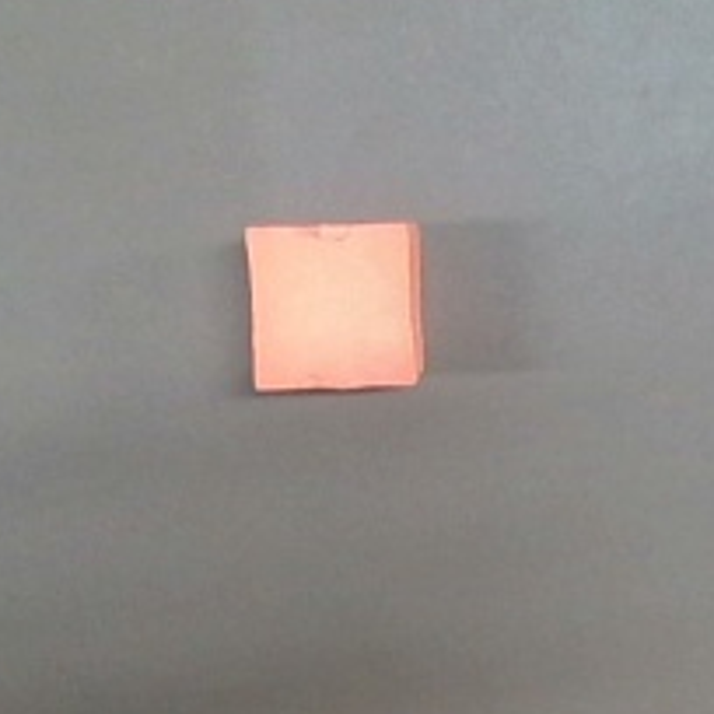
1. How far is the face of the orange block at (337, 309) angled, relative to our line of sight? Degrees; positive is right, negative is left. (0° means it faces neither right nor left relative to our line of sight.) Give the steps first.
Normal (right, down, forward): (-0.15, 0.10, -0.98)
Result: -10
